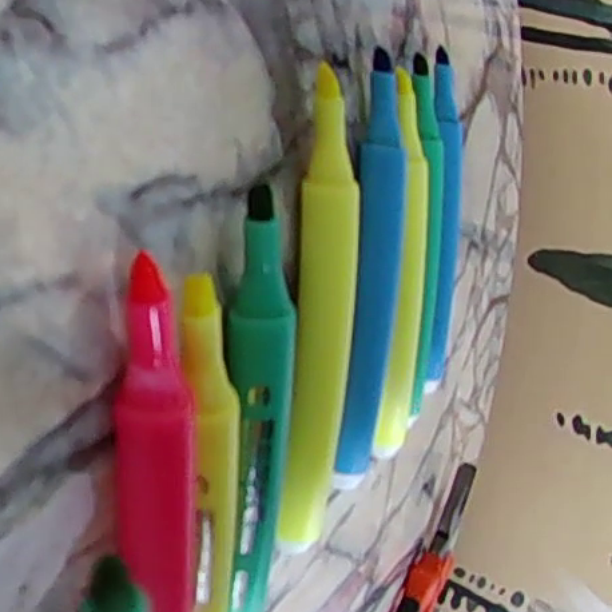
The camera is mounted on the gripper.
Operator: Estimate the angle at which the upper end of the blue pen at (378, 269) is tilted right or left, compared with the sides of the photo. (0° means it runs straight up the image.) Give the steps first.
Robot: Ends: upper (381, 48); lower (346, 489)
Result: right by 5 deg
